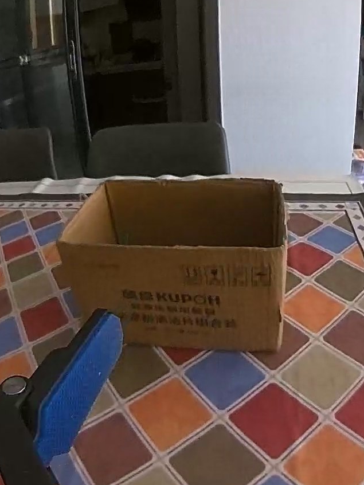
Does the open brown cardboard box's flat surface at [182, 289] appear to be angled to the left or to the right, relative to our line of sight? left
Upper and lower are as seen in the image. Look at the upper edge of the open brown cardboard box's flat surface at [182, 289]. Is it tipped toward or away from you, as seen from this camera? toward
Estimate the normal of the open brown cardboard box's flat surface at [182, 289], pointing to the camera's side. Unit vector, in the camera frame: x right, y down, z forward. [-0.20, 0.58, -0.79]
